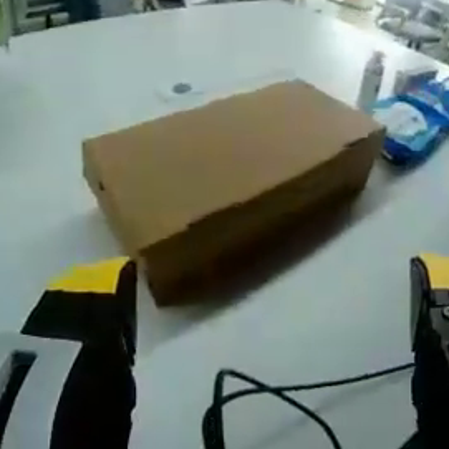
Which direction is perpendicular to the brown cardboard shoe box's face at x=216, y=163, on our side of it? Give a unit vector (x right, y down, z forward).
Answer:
x=-0.01, y=-0.65, z=-0.76
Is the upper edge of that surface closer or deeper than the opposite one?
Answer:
deeper
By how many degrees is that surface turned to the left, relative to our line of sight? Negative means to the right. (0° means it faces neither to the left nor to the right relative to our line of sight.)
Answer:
1
